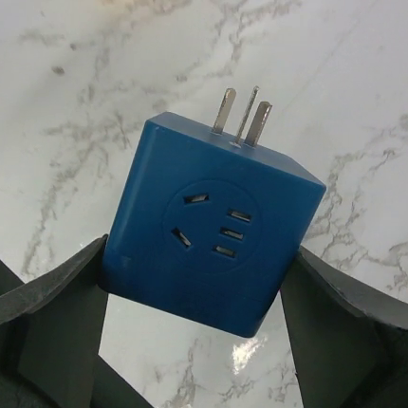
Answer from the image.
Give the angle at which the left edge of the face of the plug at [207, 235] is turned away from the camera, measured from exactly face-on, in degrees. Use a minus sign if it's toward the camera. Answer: 0
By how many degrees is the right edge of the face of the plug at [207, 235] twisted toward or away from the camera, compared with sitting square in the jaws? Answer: Toward by 1 degree.
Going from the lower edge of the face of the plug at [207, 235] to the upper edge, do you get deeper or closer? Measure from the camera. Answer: Closer.
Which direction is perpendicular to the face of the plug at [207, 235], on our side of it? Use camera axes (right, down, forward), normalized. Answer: x=-0.01, y=0.28, z=-0.96
